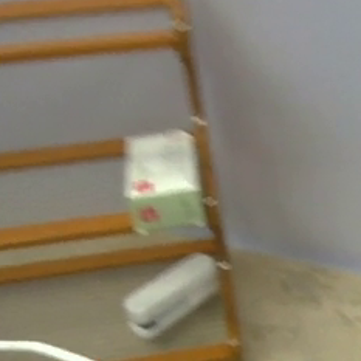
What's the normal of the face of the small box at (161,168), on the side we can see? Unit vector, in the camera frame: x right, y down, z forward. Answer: [-0.16, -0.87, -0.47]
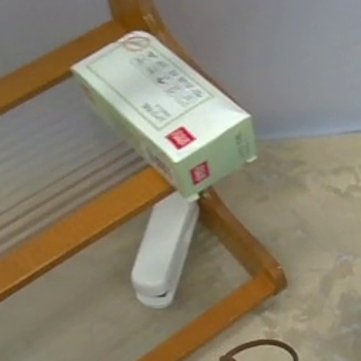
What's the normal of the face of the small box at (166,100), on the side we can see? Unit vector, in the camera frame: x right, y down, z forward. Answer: [-0.16, -0.66, -0.74]
